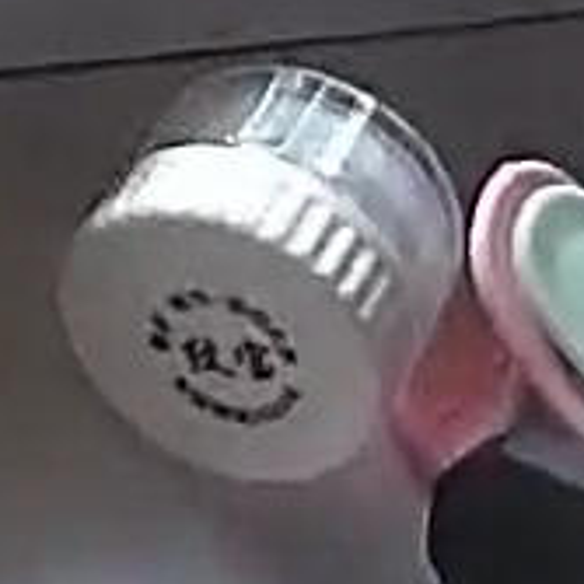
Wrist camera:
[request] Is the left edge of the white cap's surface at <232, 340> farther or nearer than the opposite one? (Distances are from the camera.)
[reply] Farther
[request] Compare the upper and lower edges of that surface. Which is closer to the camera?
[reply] The upper edge
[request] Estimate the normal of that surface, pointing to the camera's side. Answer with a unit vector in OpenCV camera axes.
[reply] (-0.39, 0.61, -0.69)
